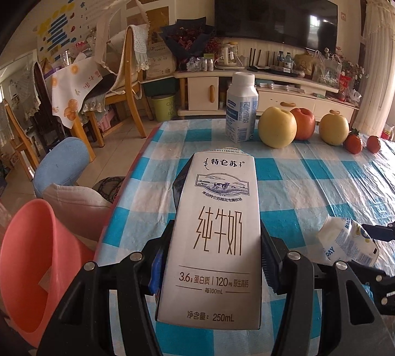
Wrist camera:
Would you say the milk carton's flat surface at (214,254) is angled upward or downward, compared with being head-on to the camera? Up.
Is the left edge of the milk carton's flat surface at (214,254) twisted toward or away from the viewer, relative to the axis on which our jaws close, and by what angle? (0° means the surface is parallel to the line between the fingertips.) Toward by 8°.
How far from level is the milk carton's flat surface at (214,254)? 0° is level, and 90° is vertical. 11°.
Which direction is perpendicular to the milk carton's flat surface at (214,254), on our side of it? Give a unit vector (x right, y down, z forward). [0.06, -0.63, -0.77]
